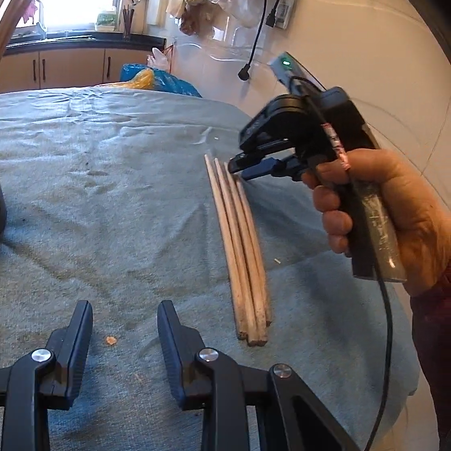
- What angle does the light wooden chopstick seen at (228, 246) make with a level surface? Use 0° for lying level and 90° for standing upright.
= 1°
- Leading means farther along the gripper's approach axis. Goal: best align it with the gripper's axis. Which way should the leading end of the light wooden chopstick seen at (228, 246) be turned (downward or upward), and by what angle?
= turn it downward by 32°
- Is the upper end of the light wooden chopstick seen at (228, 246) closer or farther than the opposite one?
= farther
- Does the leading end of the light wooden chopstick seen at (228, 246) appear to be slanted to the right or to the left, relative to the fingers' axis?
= to the right
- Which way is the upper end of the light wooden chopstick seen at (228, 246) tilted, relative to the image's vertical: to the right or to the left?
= to the left
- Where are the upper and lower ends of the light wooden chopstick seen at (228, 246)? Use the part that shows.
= (205, 154) and (241, 339)
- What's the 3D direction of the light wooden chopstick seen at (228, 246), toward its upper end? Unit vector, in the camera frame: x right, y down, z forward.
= (-0.15, -0.68, 0.72)
